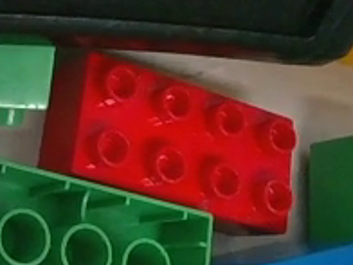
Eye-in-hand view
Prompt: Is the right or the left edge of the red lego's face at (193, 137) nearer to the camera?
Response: left

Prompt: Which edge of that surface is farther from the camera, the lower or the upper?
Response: upper

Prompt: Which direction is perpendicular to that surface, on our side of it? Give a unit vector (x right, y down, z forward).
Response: x=0.61, y=-0.18, z=-0.77

